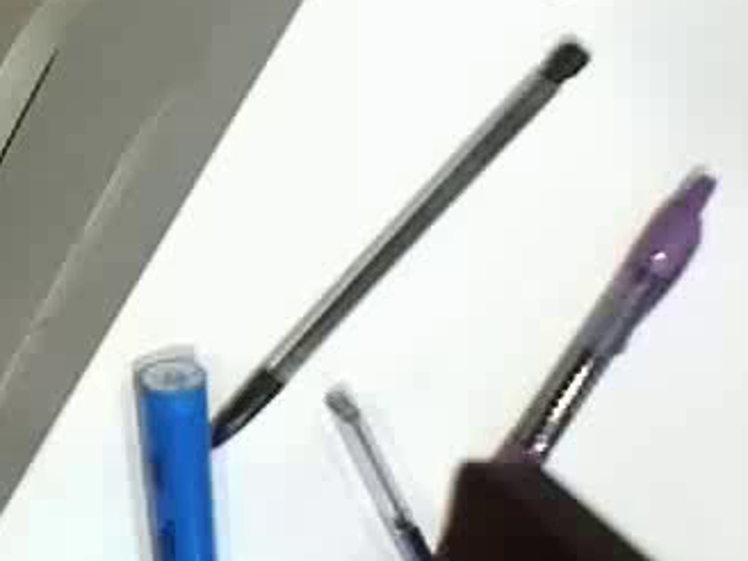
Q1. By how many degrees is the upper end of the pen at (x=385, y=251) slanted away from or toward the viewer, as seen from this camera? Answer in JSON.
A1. {"direction": "away", "degrees": 1}

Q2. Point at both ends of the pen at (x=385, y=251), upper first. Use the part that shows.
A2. (x=578, y=44) and (x=209, y=440)

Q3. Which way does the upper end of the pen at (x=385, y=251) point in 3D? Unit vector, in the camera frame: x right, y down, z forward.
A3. x=0.65, y=-0.76, z=-0.01

